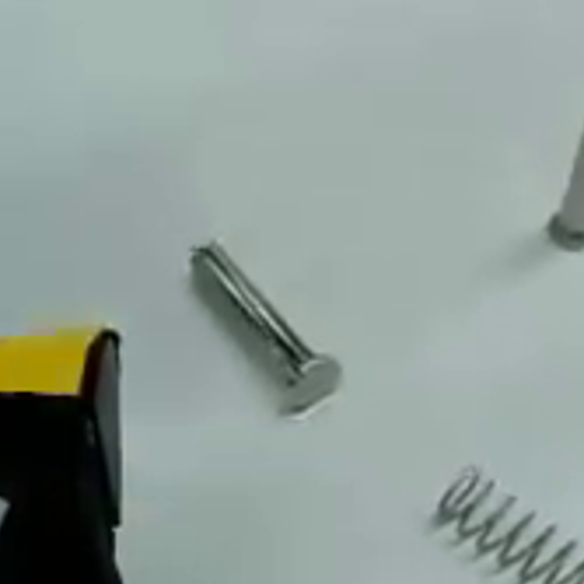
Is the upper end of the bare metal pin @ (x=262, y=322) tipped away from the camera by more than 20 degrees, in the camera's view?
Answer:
Yes
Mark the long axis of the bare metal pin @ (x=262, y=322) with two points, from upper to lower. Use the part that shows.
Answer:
(x=199, y=246) and (x=328, y=396)
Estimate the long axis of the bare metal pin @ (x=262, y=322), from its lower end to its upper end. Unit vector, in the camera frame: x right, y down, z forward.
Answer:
[-0.56, -0.62, 0.55]
